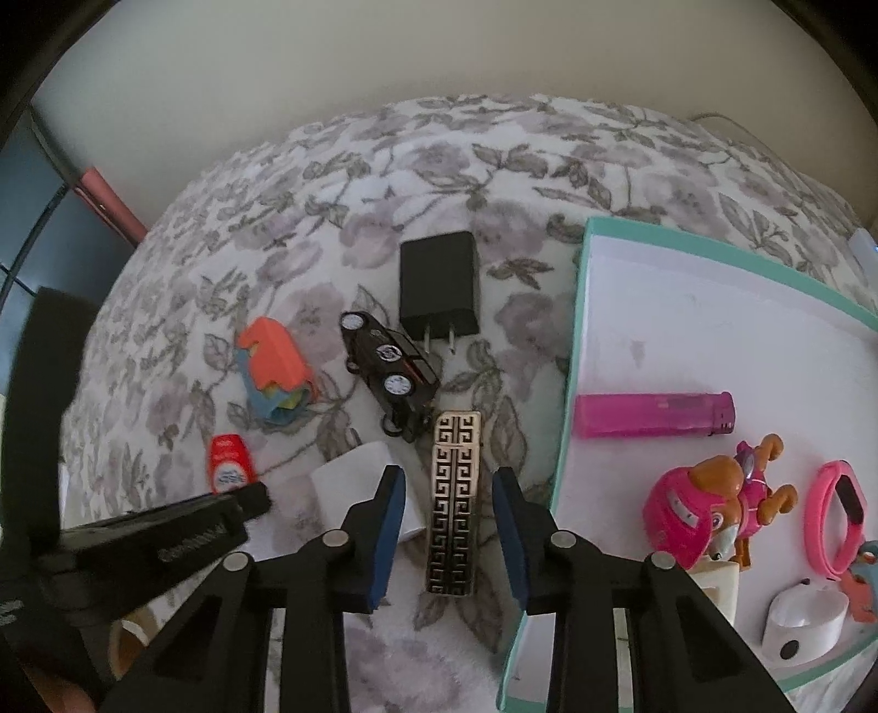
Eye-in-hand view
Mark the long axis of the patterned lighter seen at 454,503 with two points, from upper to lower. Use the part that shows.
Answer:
457,410 and 451,595
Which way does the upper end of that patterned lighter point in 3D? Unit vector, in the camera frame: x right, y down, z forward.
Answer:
[0.04, -0.89, 0.45]
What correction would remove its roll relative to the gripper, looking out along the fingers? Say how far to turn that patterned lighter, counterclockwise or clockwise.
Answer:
Turn it 2° counterclockwise
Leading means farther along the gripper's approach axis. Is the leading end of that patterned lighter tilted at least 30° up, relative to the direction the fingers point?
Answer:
Yes
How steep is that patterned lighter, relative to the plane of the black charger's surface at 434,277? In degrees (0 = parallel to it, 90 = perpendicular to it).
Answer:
5°
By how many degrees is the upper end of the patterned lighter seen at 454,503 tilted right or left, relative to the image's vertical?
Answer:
2° right
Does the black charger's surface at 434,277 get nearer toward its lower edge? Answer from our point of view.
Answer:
Yes
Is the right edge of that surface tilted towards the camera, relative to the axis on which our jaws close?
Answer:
Yes
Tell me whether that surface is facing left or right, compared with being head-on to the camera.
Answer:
Left
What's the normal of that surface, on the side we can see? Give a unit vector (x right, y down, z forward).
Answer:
[-0.23, -0.36, -0.90]
